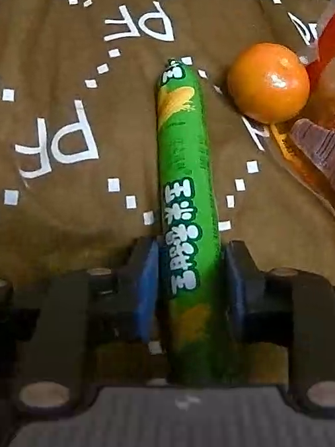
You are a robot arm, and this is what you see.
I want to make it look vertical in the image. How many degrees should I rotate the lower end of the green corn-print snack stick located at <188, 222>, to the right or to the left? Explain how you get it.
Ends: lower <202, 383>; upper <174, 60>
Result: Turn it 5° left.
